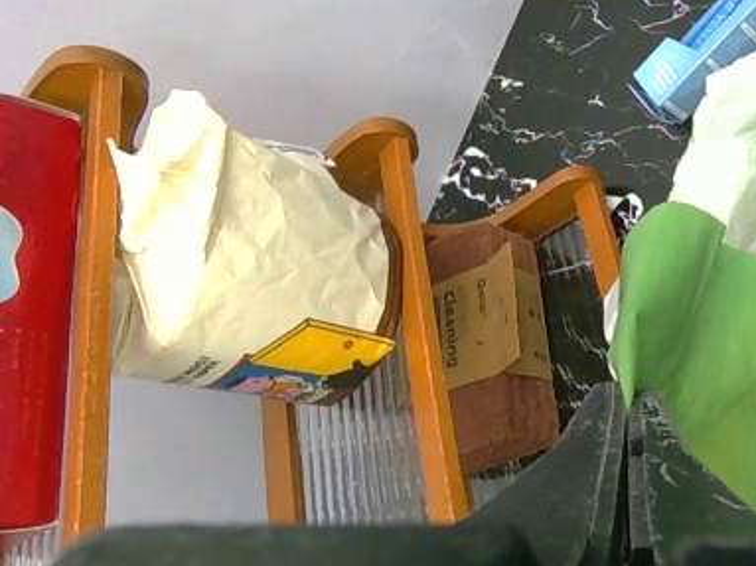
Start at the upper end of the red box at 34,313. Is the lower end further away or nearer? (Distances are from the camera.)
Nearer

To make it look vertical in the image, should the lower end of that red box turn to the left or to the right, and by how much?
Turn it right by 2°

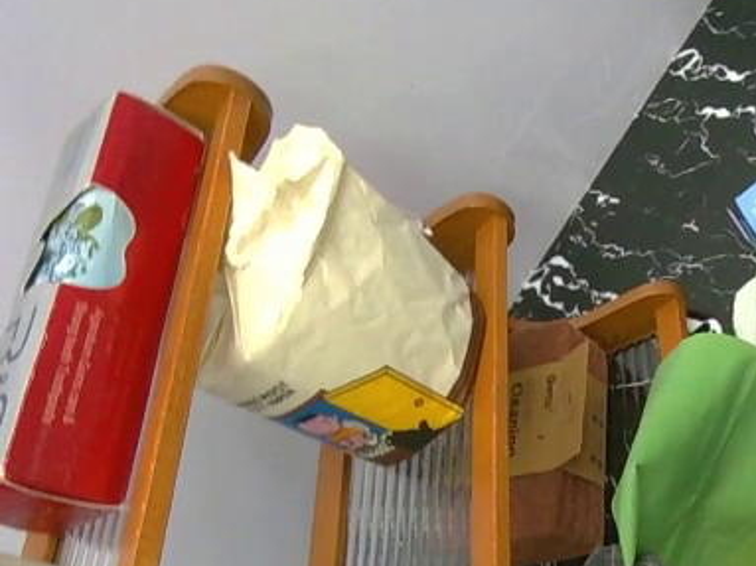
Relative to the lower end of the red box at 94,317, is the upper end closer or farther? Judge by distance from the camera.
Farther

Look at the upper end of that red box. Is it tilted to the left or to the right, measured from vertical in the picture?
Right

